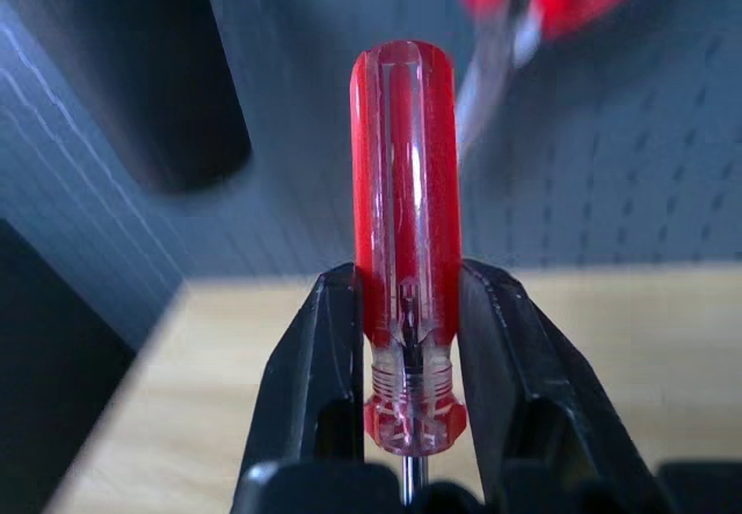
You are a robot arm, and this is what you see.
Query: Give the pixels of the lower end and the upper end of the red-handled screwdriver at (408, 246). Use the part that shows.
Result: (415, 456) and (400, 40)
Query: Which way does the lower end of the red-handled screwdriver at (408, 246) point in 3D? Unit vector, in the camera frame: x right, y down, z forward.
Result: x=0.03, y=1.00, z=-0.01
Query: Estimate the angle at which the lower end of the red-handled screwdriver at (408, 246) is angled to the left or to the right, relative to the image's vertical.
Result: right by 2 degrees
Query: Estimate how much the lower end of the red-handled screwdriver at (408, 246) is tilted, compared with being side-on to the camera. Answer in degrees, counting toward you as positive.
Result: 2
